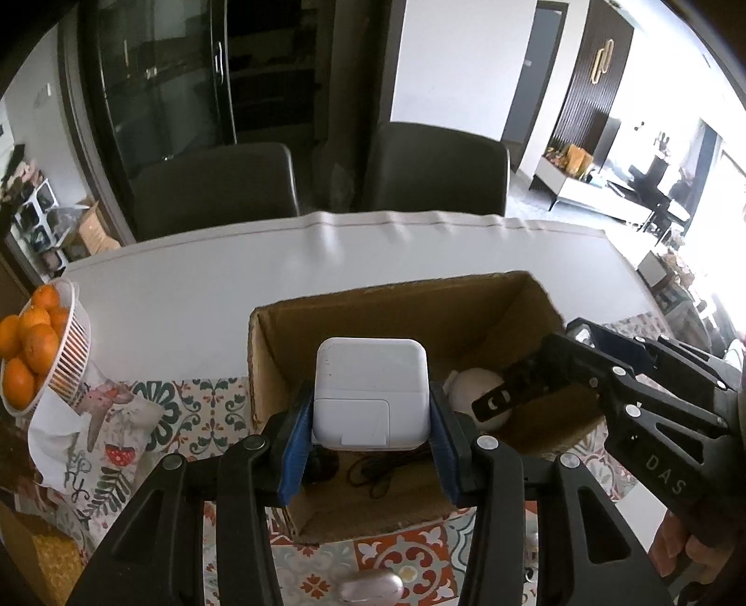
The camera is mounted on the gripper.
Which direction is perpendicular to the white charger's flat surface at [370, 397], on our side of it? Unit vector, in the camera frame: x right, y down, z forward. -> x=0.11, y=-0.46, z=-0.88
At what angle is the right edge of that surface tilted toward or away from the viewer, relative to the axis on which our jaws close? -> Away from the viewer by 5°
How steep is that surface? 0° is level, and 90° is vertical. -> 10°
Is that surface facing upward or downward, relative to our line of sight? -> Upward
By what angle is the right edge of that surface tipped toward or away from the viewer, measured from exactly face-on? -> Away from the viewer by 6°
